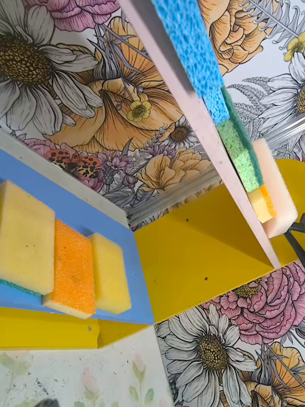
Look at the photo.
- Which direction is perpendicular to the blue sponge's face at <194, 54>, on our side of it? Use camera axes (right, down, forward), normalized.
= x=0.32, y=0.79, z=-0.52
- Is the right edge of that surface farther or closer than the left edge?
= Farther
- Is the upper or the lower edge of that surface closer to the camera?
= Upper
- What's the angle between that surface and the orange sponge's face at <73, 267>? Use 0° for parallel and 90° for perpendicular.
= 85°
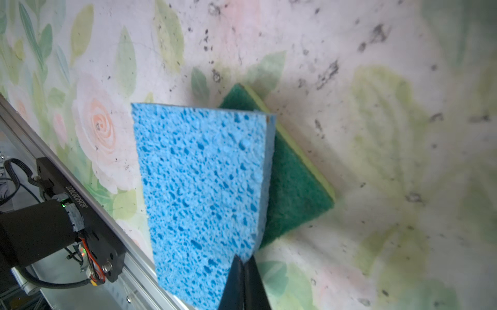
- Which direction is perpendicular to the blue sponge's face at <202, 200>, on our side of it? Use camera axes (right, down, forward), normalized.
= x=-0.38, y=0.21, z=-0.90
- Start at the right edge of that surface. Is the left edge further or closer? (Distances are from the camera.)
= Further
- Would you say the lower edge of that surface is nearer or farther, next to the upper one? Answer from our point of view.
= Farther
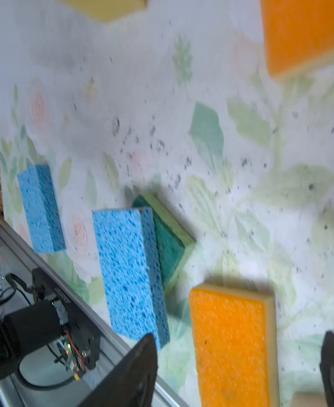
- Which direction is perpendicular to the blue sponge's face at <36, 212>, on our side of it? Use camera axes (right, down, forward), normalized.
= x=-0.72, y=0.12, z=-0.68
